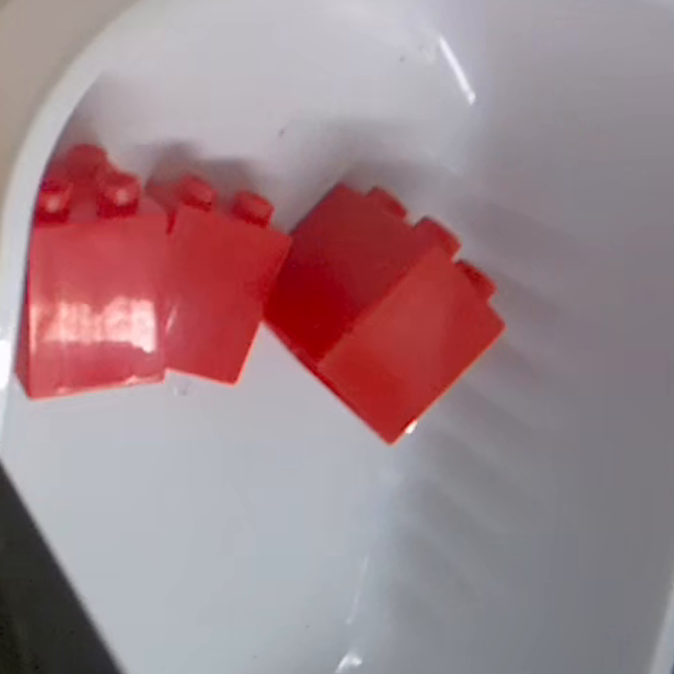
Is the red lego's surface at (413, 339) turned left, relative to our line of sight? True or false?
False.
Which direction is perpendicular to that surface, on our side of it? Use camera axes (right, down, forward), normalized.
[0.52, 0.49, -0.70]
